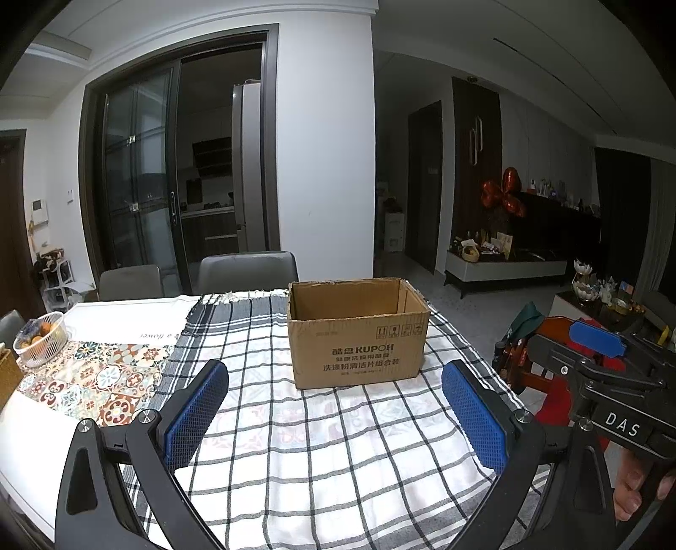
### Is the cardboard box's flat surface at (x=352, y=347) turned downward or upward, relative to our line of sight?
down

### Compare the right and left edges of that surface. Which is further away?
right

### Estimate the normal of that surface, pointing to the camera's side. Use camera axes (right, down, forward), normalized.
[0.12, 0.38, -0.92]

